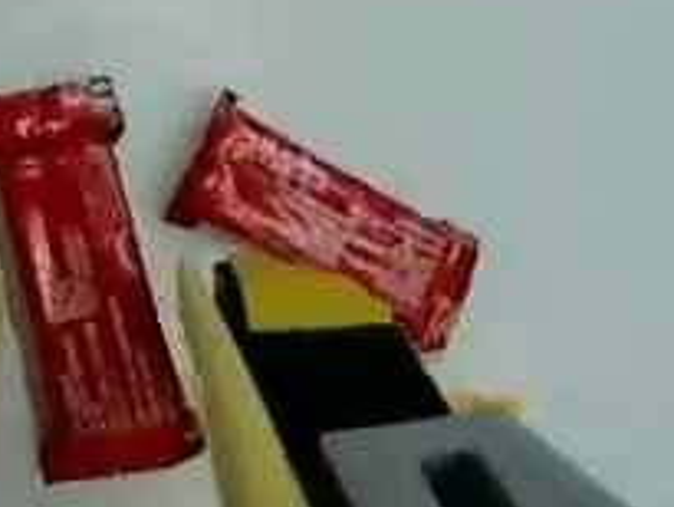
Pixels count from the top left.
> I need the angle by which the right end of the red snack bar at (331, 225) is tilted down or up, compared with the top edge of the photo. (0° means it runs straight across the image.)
down by 27 degrees
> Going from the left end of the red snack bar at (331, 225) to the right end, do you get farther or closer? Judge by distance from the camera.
farther
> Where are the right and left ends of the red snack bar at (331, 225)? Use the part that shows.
(474, 295) and (188, 149)
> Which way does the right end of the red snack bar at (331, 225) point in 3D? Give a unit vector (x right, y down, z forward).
x=0.83, y=0.43, z=0.36
